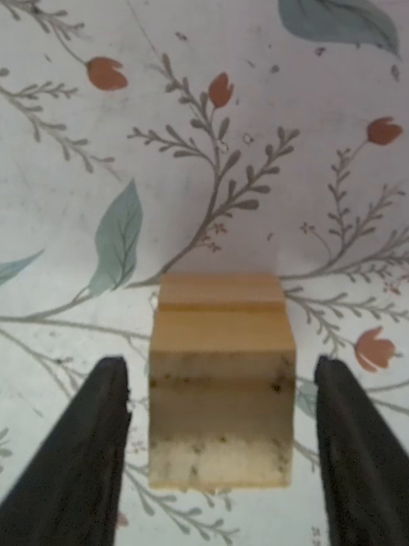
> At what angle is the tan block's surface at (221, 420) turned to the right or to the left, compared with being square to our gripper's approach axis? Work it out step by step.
Normal (right, down, forward): [0.00, 0.38, -0.92]
Fingers: [0.02, -0.69, 0.73]
Result: Right by 2°
